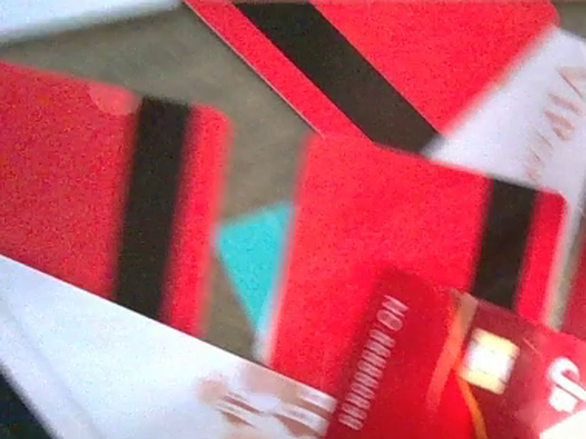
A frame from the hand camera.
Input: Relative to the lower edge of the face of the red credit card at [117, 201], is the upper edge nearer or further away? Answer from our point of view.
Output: further away
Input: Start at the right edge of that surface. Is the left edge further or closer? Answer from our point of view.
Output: further
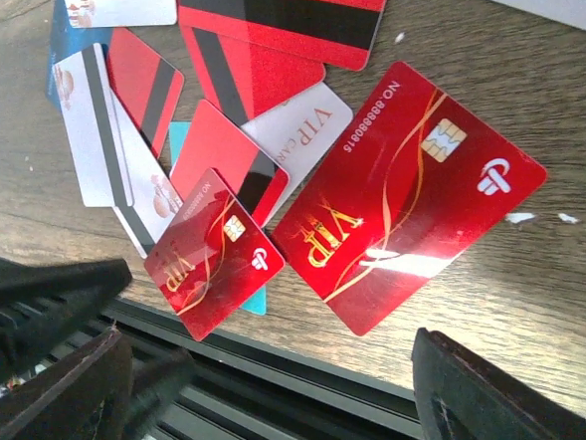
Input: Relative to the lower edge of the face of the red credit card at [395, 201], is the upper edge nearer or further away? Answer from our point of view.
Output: nearer
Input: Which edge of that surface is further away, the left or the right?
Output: left
